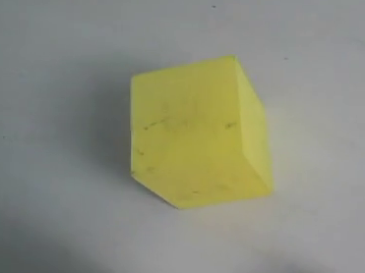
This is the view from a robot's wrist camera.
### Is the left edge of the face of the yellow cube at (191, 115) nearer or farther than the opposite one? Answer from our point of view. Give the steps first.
Normal (right, down, forward): x=-0.39, y=-0.44, z=-0.81
Result: Farther.

